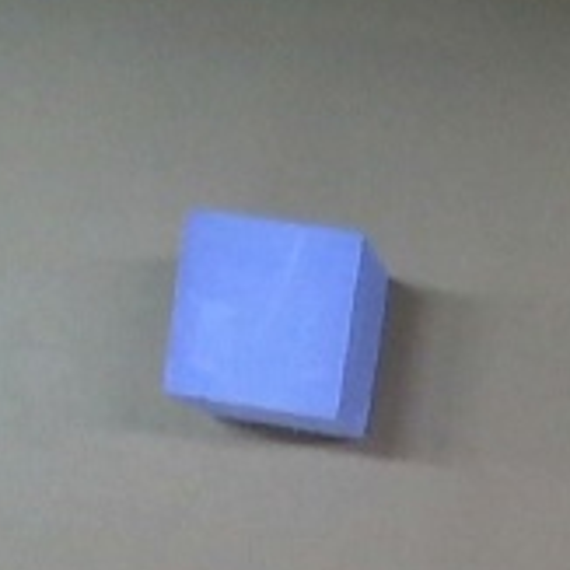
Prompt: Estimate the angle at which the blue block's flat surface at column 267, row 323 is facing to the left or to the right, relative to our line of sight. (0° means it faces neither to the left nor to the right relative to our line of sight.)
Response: 12 deg to the left

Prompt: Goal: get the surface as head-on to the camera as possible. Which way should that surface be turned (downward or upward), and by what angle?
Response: turn it 10 deg downward

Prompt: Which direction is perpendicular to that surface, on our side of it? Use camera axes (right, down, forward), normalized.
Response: x=-0.19, y=-0.19, z=-0.96

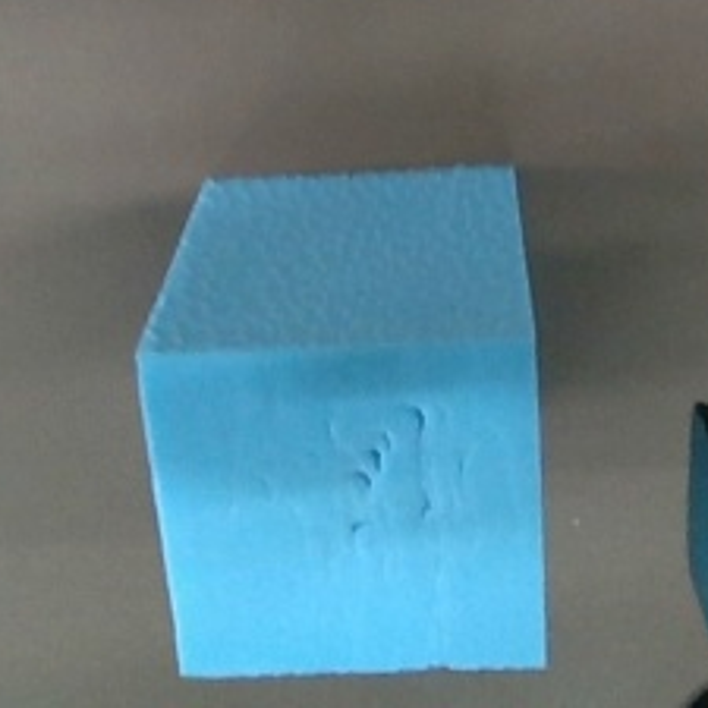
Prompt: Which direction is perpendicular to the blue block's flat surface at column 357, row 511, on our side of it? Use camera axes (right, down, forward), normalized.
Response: x=-0.09, y=0.52, z=-0.85

